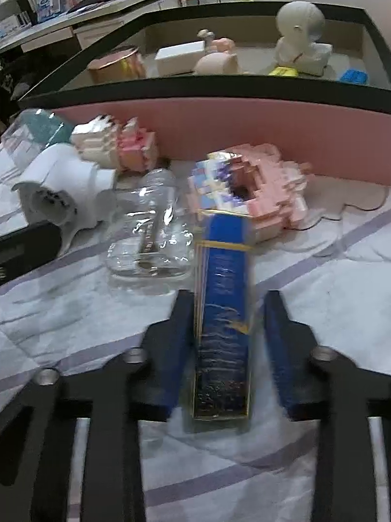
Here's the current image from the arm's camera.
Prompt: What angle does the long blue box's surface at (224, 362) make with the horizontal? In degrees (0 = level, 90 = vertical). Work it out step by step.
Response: Normal (right, down, forward): [0.06, -0.28, -0.96]
Up: [-0.20, -0.50, -0.84]
Result: 21°

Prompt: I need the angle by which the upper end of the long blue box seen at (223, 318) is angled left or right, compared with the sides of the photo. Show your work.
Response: Ends: upper (225, 210); lower (221, 424)
Result: right by 1°

